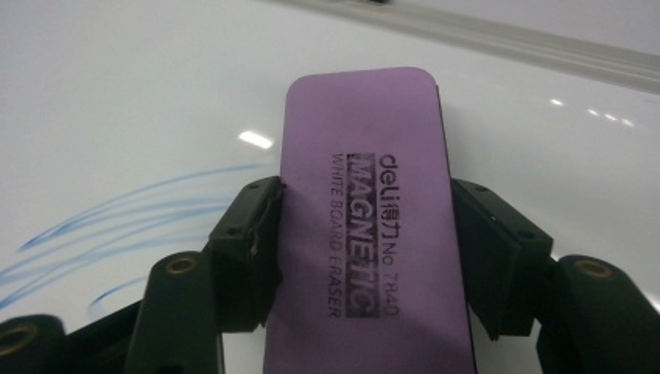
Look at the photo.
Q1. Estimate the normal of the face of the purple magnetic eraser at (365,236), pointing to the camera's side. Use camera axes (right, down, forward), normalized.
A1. x=-0.13, y=-0.33, z=-0.93

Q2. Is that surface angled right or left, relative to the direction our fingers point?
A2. left

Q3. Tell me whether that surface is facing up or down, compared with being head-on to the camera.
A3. up

